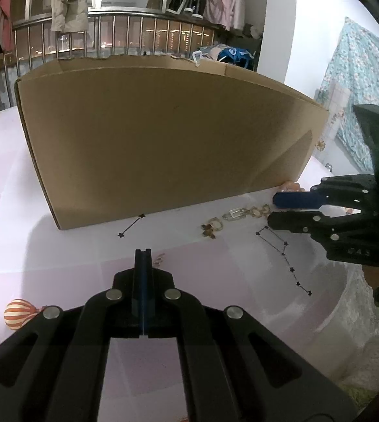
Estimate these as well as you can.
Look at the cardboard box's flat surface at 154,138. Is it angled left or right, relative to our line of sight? Right.
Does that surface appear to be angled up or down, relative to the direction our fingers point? Down.
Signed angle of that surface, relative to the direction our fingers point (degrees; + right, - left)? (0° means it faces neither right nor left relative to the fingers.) 19
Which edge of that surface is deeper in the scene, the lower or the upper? Lower.
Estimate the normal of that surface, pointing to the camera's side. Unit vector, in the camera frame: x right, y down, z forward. [0.41, 0.74, -0.53]
